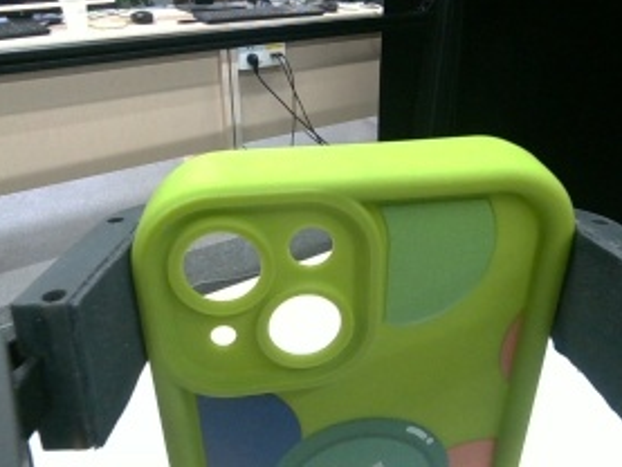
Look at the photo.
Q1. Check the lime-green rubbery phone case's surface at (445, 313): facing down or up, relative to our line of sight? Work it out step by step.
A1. Normal (right, down, forward): [0.11, 0.39, -0.91]
Result: Down.

